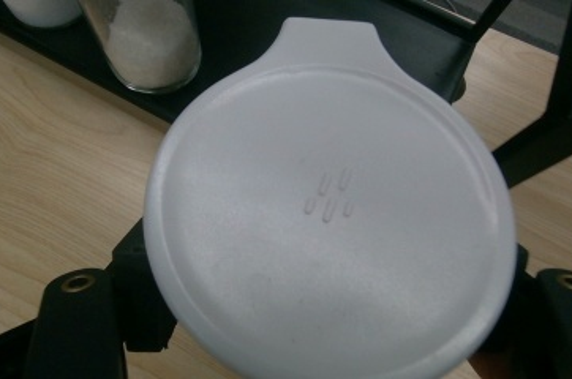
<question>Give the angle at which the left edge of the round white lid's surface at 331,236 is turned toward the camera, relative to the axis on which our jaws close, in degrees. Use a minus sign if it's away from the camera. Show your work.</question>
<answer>Normal (right, down, forward): (0.05, -0.37, -0.93)
Line between the fingertips: (1.00, 0.01, 0.04)
Result: 0</answer>
